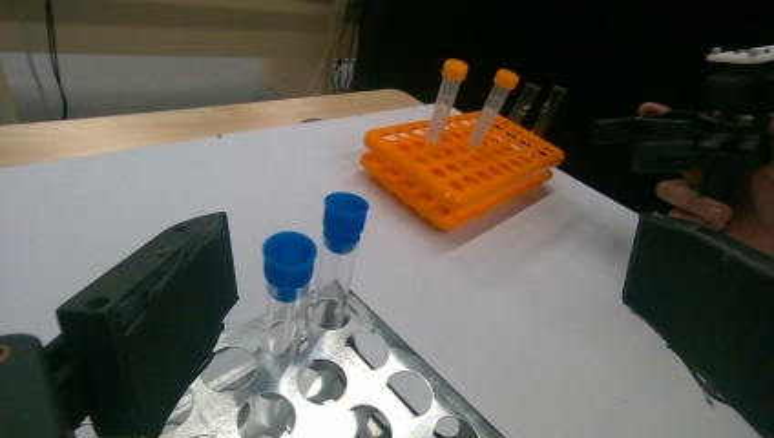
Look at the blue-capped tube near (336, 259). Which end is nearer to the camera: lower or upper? upper
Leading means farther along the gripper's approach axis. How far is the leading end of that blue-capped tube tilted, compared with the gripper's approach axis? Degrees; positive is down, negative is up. 68
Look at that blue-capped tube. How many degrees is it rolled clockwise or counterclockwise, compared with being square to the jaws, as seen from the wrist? 11° clockwise
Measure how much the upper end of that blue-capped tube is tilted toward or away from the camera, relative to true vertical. 3° toward
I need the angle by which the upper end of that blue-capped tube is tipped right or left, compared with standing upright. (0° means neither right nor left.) 4° left
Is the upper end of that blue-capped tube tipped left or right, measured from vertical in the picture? right
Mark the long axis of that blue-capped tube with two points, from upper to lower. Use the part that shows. (346, 192) and (326, 329)
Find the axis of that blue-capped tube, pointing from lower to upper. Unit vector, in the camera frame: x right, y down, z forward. x=0.18, y=-0.76, z=-0.62
